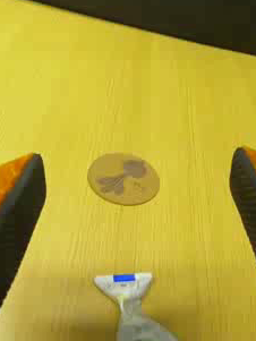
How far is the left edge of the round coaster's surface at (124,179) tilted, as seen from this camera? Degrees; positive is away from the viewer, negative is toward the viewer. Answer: -16
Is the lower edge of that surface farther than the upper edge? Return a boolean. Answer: False
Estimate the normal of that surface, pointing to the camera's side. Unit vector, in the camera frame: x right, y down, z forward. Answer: x=0.23, y=-0.59, z=-0.78
